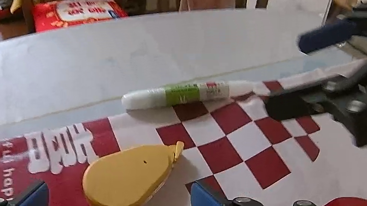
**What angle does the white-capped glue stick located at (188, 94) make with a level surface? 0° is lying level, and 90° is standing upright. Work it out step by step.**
Ends: right (253, 86); left (121, 102)
Axis, left to right (right, down, forward): x=0.96, y=-0.12, z=0.26
Up: x=0.14, y=-0.76, z=-0.64
Result: 4 deg

